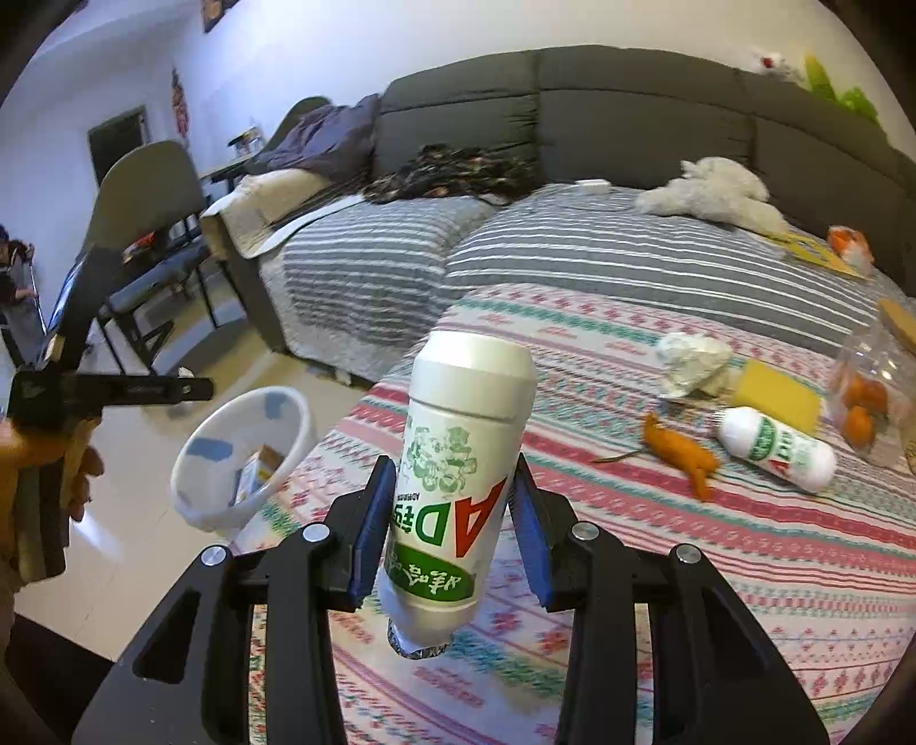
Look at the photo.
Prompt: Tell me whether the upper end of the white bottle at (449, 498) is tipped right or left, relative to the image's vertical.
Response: Right

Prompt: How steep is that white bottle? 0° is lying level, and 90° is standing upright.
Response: 43 deg

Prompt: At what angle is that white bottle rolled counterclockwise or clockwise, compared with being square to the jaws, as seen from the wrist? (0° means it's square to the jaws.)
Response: Clockwise by 10 deg

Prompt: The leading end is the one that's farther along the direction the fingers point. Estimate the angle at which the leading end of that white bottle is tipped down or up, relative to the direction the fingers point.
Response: Up by 72 deg

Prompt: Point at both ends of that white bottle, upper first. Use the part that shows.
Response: (478, 334) and (418, 657)

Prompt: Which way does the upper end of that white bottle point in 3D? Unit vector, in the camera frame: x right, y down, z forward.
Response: x=0.17, y=-0.98, z=0.08

